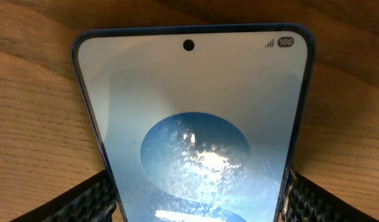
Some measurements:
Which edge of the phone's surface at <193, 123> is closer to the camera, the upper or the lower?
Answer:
upper
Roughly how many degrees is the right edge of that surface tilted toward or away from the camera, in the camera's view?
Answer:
5° toward
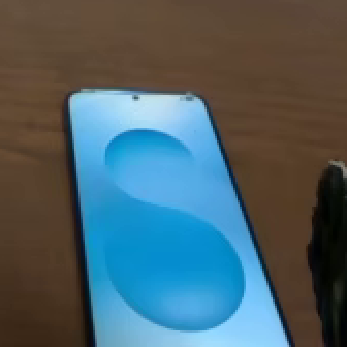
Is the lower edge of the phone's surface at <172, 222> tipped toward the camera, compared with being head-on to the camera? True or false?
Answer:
true
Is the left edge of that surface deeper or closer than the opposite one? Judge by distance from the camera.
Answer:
closer
